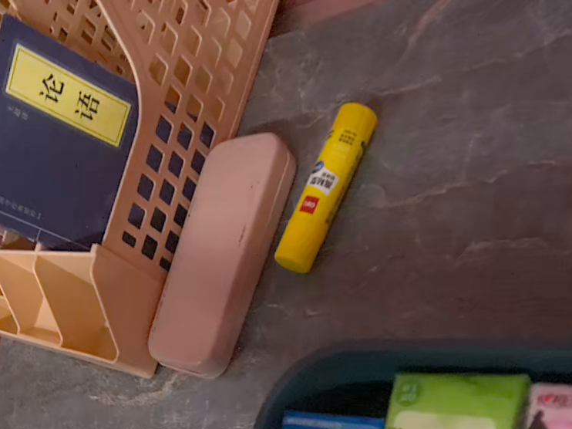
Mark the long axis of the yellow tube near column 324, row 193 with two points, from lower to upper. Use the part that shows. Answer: column 288, row 269 and column 365, row 106
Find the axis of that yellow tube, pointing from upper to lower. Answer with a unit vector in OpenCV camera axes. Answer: [-0.41, 0.86, -0.30]
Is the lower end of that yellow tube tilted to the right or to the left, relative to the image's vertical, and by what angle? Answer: to the left by 25 deg
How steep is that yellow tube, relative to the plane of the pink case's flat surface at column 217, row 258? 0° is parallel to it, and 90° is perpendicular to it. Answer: 1 deg
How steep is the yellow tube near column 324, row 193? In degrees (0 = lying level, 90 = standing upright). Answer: 1 deg
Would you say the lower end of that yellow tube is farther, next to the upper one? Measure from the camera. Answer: no
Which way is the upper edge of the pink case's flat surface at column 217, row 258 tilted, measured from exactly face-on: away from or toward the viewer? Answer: away from the viewer
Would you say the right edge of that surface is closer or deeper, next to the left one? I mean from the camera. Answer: closer
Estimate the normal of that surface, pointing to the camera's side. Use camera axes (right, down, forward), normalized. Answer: [-0.48, -0.47, -0.74]
